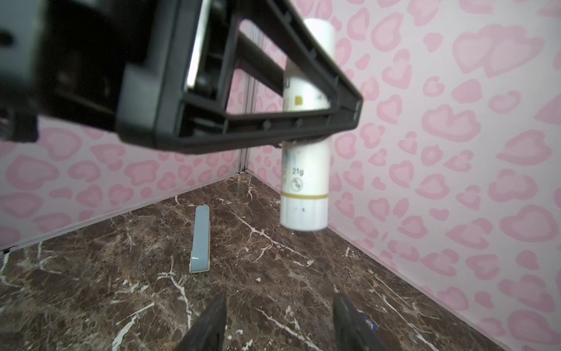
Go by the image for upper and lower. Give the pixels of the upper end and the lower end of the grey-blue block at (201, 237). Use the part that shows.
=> (202, 205) and (199, 272)
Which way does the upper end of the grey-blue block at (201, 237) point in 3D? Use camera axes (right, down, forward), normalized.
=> x=-0.23, y=-0.66, z=0.71
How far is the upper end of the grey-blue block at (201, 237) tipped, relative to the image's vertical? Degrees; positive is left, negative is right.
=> -3
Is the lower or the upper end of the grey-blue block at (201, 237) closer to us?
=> The lower end
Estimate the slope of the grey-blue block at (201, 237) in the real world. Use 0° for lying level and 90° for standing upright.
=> 11 degrees
